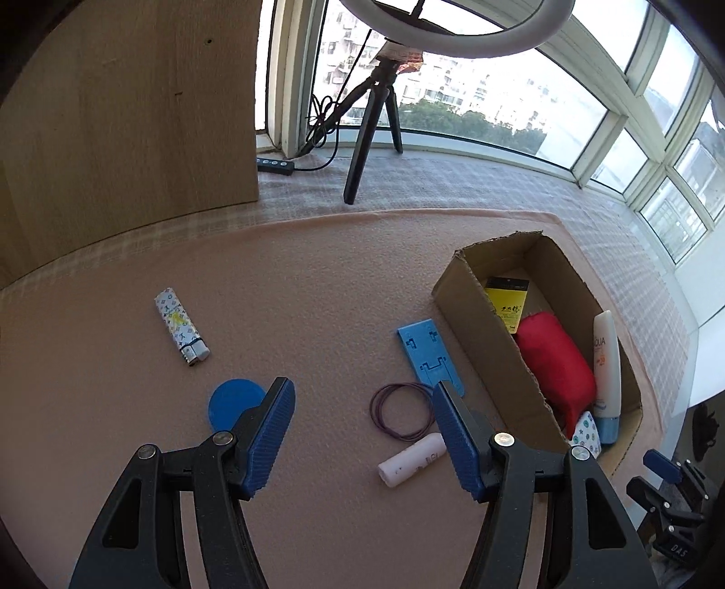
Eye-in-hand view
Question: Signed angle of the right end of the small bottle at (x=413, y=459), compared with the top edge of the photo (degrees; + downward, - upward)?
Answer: -34

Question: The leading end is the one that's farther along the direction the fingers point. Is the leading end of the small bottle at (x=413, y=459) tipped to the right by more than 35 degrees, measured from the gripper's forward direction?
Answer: yep

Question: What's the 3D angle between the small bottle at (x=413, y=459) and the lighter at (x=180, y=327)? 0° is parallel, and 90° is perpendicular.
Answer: 76 degrees

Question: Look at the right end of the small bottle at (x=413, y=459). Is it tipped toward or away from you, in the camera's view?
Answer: away

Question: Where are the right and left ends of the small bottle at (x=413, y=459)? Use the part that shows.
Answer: (x=443, y=437) and (x=381, y=480)

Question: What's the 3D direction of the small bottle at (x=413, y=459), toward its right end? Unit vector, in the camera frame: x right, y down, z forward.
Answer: [0.84, -0.32, 0.44]

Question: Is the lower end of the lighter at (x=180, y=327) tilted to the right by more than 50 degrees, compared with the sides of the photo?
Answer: nope

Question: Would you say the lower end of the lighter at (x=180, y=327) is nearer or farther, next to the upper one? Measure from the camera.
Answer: nearer

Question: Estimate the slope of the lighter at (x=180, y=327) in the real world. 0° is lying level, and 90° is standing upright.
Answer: 1 degree

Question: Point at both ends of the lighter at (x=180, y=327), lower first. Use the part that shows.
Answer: (x=200, y=362) and (x=162, y=291)

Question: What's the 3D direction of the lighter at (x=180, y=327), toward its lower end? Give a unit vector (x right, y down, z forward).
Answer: [0.69, 0.67, -0.28]

